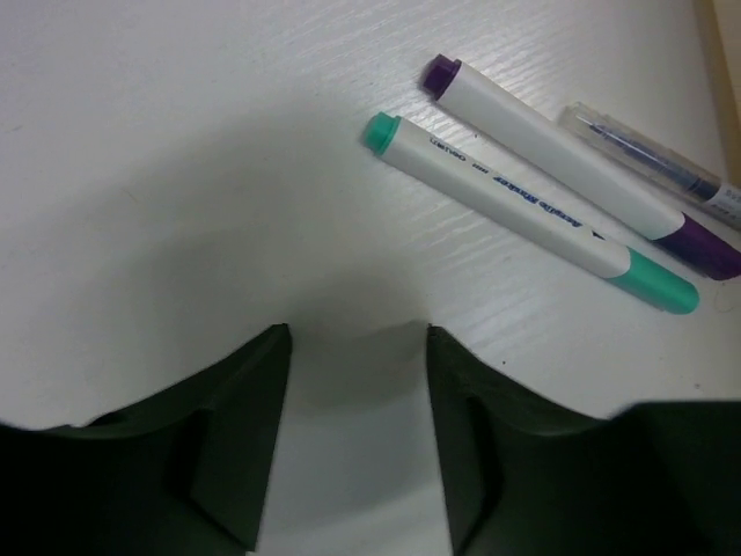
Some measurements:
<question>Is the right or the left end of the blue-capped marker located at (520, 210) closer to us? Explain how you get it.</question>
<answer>Ends: right (694, 308); left (368, 125)
Axis, left to right (right, down, forward): (0.89, 0.43, 0.17)
Result: the left end</answer>
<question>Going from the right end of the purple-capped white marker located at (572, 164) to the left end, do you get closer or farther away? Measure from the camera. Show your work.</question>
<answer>Ends: left (429, 65); right (736, 277)
Axis, right to left (right, down, forward): (-0.86, -0.49, -0.16)
Result: closer</answer>
